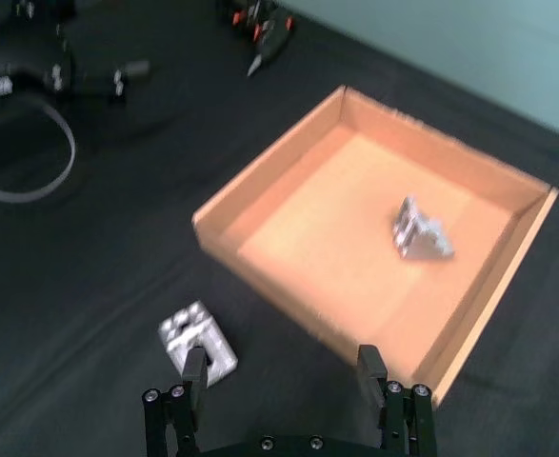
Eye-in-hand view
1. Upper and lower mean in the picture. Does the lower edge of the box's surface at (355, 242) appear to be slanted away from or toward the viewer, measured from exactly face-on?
toward the viewer
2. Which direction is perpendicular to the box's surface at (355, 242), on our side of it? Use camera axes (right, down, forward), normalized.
(0.04, -0.55, -0.83)
